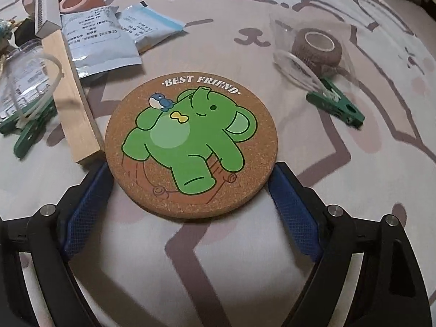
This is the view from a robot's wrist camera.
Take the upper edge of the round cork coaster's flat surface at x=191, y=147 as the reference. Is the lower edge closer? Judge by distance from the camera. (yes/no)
Yes.
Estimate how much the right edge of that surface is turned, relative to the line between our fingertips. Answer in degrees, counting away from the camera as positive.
2
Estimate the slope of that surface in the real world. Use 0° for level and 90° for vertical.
2 deg.
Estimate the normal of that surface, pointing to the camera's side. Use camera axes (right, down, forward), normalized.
x=0.13, y=-0.37, z=-0.92
